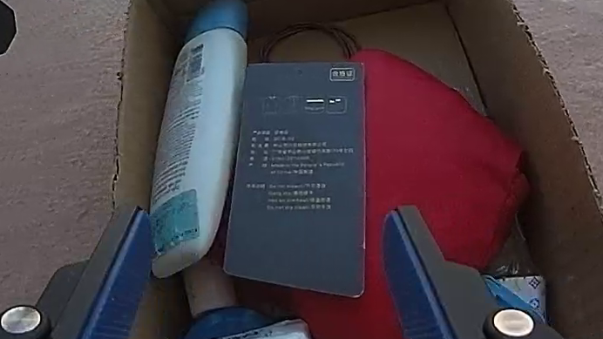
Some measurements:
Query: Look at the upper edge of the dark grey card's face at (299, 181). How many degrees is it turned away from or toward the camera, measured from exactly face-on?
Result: away by 25 degrees
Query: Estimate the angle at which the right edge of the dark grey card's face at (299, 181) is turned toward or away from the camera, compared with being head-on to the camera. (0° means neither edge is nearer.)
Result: toward by 6 degrees
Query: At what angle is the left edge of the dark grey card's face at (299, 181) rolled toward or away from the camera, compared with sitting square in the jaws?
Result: away by 9 degrees
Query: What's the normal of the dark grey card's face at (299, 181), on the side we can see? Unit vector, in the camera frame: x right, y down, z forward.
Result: (-0.09, -0.44, -0.89)
